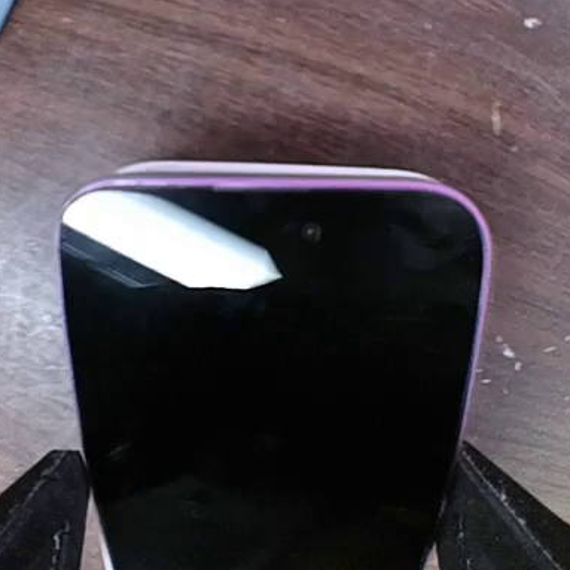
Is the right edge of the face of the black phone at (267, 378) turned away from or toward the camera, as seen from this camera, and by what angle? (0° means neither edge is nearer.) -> away from the camera by 1°
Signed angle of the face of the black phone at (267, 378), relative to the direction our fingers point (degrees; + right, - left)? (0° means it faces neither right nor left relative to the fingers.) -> -1
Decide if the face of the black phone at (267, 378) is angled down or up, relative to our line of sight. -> down
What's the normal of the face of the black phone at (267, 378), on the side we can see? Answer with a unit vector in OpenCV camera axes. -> (0.04, 0.25, -0.97)
